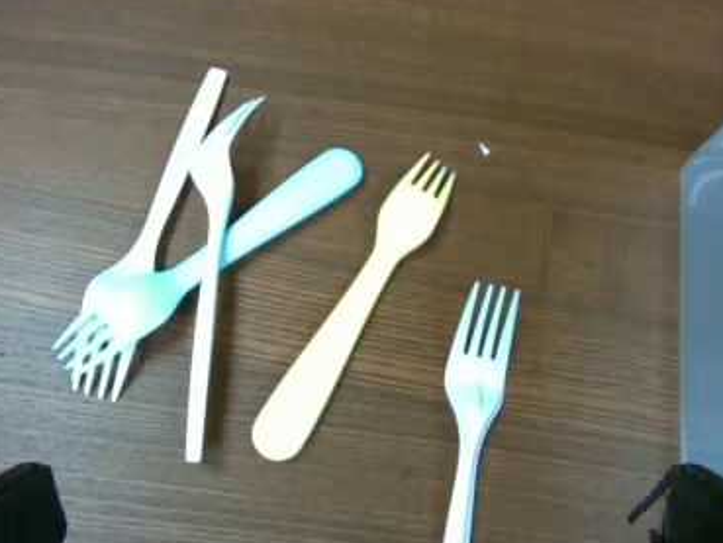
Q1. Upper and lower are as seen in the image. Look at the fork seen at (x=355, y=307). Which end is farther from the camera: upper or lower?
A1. Upper.

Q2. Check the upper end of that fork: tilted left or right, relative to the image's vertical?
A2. Right.

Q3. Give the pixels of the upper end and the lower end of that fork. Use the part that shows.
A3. (x=441, y=162) and (x=265, y=457)

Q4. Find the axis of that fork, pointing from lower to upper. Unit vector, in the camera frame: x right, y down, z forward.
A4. [0.49, -0.82, 0.30]

